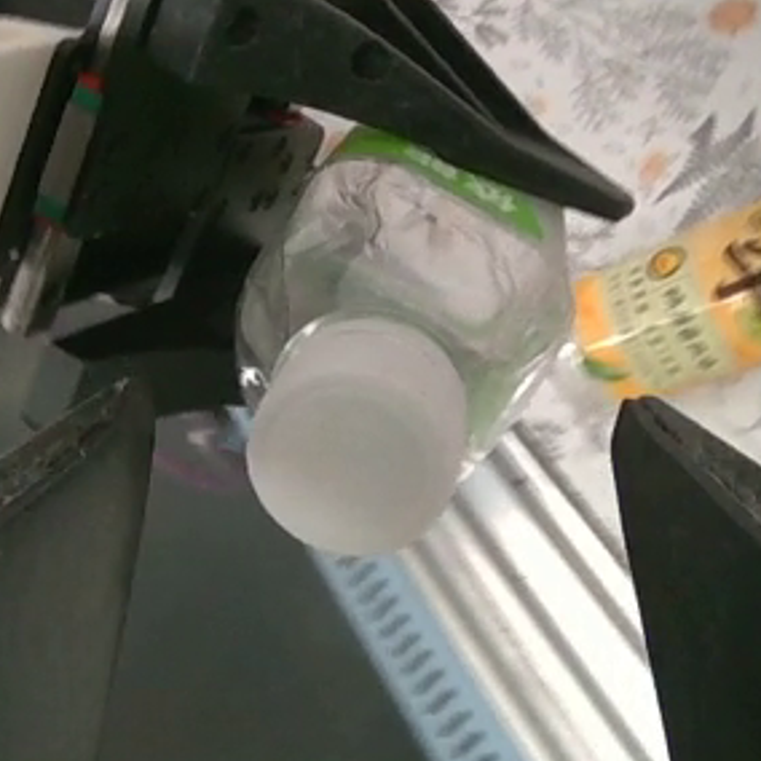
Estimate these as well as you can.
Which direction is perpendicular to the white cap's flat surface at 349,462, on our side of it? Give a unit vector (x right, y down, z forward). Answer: (-0.10, 0.33, -0.94)
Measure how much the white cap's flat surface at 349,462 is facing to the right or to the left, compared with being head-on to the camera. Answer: Left by 8°.
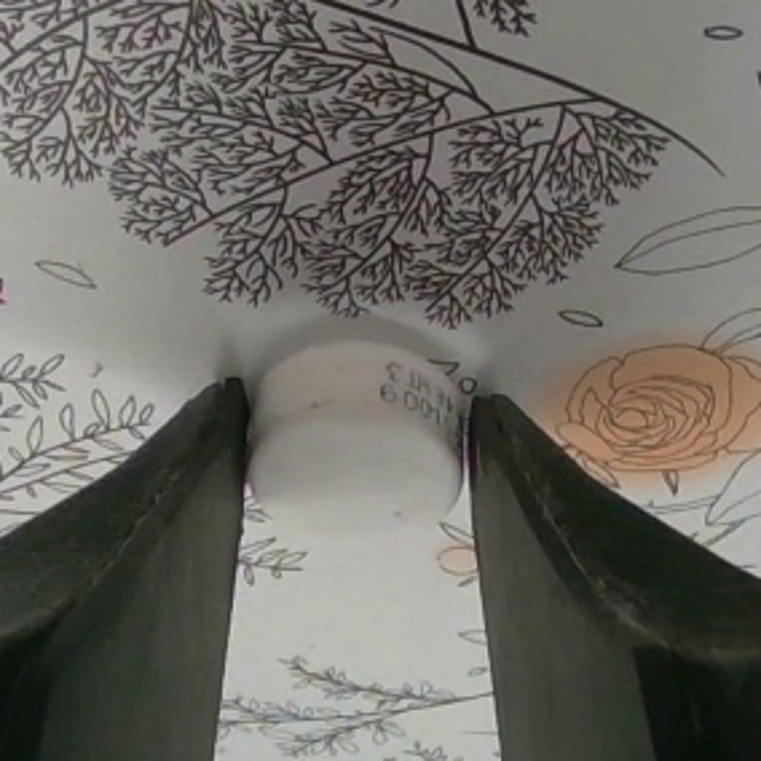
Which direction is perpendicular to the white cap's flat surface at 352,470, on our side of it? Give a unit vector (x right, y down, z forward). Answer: (-0.02, 0.69, -0.72)
